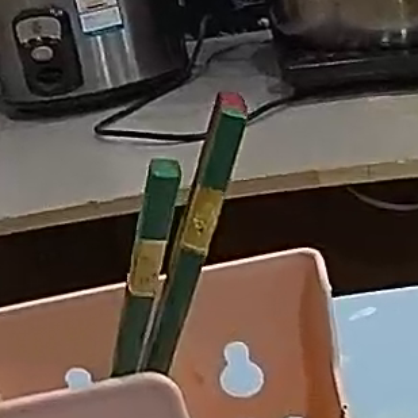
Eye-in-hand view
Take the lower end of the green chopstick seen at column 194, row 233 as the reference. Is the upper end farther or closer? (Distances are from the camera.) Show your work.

Ends: upper column 236, row 94; lower column 153, row 373
Axis, lower to upper (right, down, forward): (0.26, -0.87, -0.41)
Result: Closer

